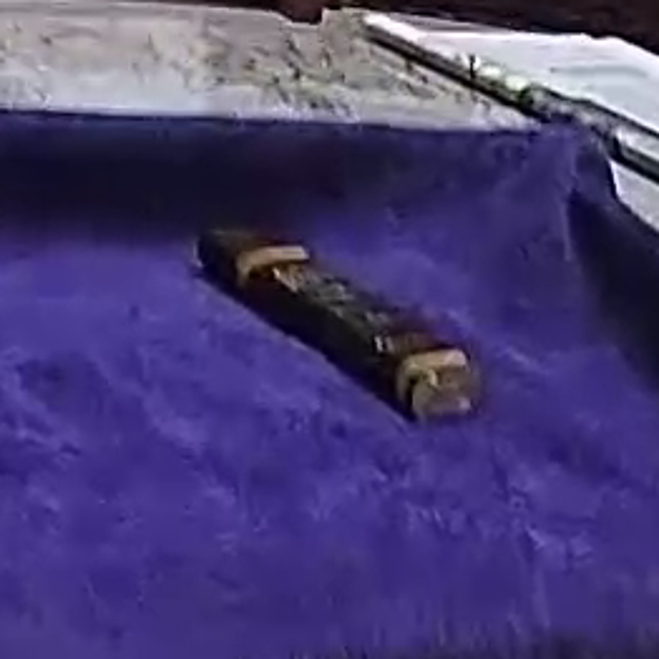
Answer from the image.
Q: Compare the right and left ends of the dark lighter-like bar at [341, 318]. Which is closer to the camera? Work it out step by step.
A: Ends: right [476, 406]; left [203, 235]
Axis, left to right (right, down, forward): (0.68, 0.44, -0.59)
Result: The right end.
